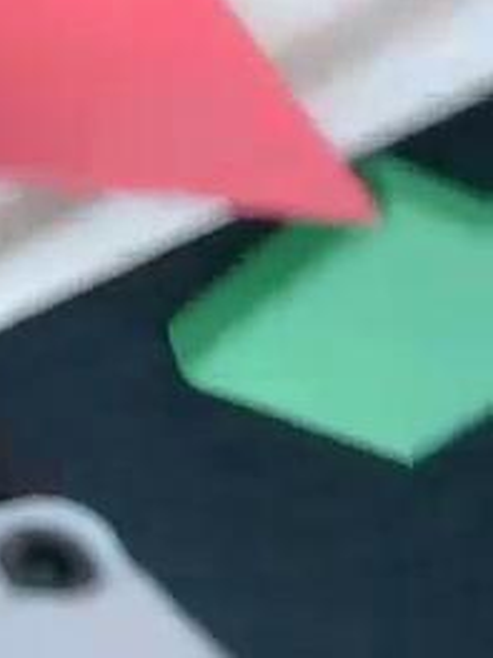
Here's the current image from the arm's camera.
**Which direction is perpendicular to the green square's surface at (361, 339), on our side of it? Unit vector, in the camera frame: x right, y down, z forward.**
x=0.22, y=0.76, z=-0.61

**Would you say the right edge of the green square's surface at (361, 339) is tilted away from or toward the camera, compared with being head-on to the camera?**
Away

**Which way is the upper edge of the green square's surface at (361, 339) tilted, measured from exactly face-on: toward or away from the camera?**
Toward

